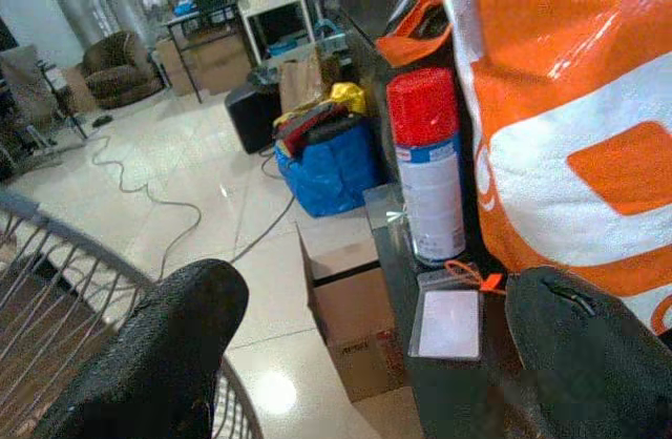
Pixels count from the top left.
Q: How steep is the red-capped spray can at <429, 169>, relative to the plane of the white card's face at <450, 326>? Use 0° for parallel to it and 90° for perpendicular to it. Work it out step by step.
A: Ends: upper <415, 71>; lower <442, 262>
Axis, lower to upper (right, down, forward): x=-0.25, y=-0.82, z=-0.51
Other normal: x=-0.26, y=-0.79, z=-0.55
Result: 87 degrees.
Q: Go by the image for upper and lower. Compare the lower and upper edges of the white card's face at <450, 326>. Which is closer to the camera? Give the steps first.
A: Normal (right, down, forward): x=-0.26, y=-0.79, z=-0.55
Result: Lower.
